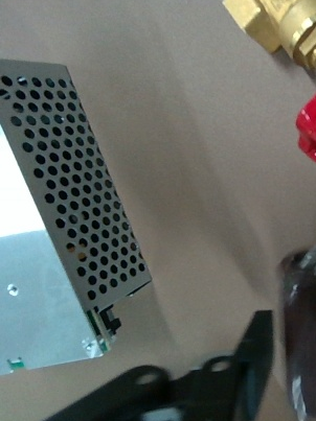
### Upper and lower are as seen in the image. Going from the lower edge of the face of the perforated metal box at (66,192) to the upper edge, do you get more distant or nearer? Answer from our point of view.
More distant.

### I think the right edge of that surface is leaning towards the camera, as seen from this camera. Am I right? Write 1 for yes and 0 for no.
0

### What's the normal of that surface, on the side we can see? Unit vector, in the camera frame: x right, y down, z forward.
[0.74, -0.25, -0.63]

